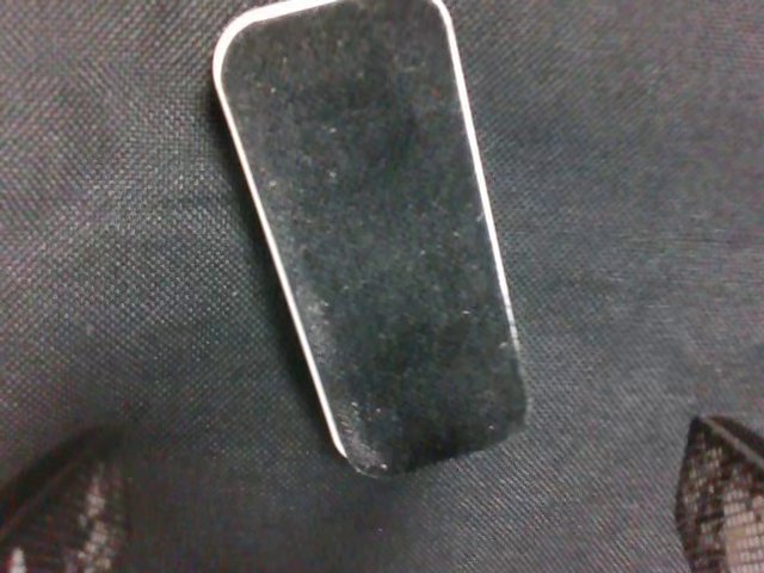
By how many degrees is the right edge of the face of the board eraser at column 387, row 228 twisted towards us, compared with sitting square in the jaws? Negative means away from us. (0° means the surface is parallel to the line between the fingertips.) -8
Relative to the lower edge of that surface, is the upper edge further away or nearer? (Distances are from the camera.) nearer
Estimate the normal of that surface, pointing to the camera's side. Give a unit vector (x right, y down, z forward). x=0.14, y=0.32, z=-0.94
